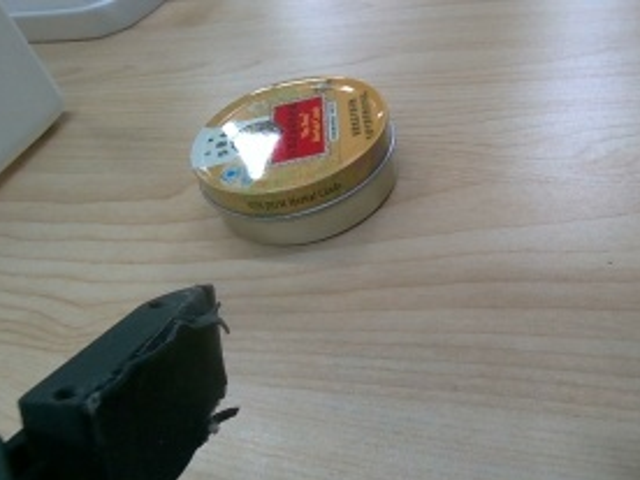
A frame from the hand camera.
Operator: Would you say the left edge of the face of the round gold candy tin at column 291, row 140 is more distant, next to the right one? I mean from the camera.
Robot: Yes.
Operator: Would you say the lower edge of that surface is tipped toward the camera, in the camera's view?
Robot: Yes.
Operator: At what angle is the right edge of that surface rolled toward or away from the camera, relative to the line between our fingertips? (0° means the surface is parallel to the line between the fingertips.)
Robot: 9° toward.
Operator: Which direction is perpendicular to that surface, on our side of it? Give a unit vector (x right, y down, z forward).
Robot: (-0.27, -0.67, -0.69)
